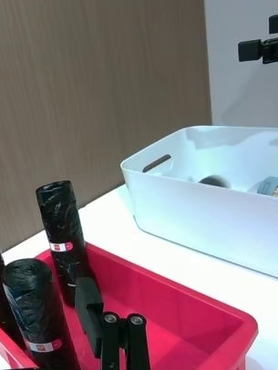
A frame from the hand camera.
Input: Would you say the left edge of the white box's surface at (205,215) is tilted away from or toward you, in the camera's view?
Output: Away.
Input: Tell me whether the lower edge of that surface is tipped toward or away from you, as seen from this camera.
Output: Away.
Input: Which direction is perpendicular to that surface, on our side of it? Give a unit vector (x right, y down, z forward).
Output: [-0.65, 0.46, -0.60]
